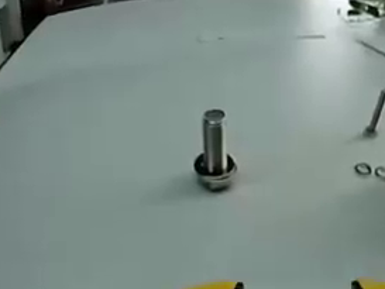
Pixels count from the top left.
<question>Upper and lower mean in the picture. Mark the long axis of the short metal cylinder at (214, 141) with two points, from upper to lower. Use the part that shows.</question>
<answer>(212, 109) and (216, 174)</answer>
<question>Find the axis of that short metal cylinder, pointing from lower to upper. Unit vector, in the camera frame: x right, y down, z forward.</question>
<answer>(-0.09, -0.83, -0.56)</answer>
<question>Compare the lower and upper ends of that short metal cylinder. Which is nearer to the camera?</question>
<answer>Upper</answer>
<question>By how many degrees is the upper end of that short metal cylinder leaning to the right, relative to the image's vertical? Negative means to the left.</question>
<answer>-3</answer>
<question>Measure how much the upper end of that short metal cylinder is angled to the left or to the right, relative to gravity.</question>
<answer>2 deg left</answer>
